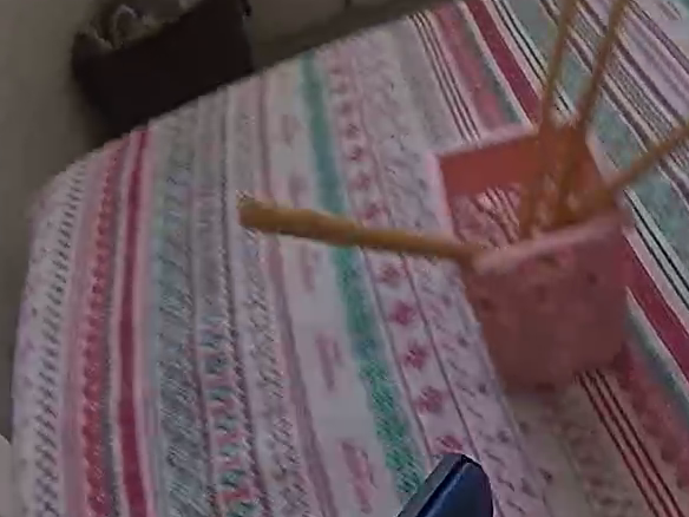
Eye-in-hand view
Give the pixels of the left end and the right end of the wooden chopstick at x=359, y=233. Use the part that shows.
x=237, y=211 and x=483, y=255
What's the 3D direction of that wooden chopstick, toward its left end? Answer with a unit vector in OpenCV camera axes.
[-0.68, -0.08, -0.73]
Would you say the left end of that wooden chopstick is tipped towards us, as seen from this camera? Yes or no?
Yes
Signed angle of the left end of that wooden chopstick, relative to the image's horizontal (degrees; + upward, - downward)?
10
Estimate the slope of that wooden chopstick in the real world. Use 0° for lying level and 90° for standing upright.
51 deg
